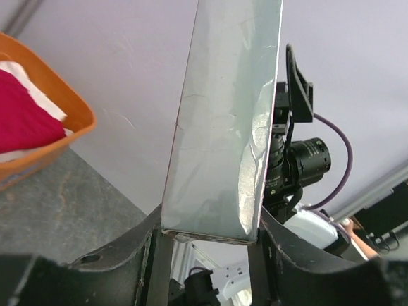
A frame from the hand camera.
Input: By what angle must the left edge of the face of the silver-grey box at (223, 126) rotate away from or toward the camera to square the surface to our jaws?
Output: Turn it 3° toward the camera.
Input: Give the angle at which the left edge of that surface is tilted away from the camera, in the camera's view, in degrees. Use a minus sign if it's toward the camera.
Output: 1
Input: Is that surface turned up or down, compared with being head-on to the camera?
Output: Up.
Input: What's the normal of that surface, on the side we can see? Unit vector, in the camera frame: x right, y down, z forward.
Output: x=-0.08, y=-0.30, z=-0.95
